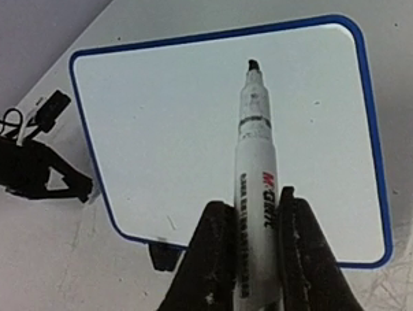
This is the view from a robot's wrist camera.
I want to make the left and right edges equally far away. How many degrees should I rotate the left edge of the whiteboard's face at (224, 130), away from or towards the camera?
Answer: turn it 32 deg towards the camera
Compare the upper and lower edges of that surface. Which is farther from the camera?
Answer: the lower edge
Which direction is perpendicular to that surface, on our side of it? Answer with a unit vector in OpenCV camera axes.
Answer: x=-0.52, y=0.39, z=-0.76
